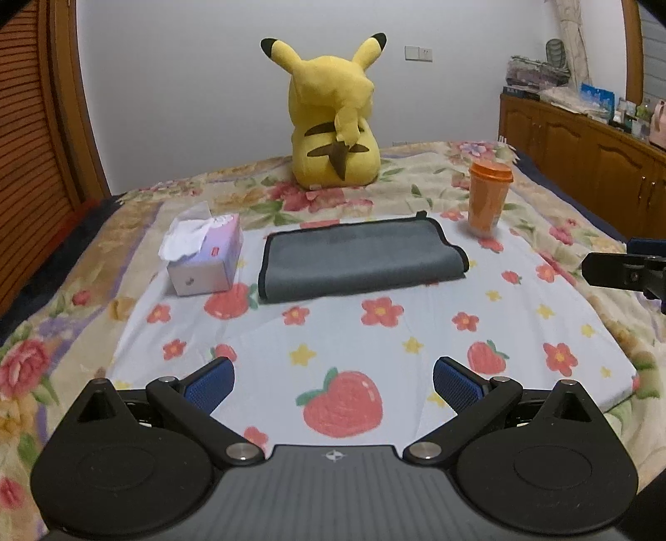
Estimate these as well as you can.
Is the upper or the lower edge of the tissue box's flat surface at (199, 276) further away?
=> Lower
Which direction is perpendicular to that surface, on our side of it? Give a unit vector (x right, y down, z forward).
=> [0.11, 0.53, -0.84]
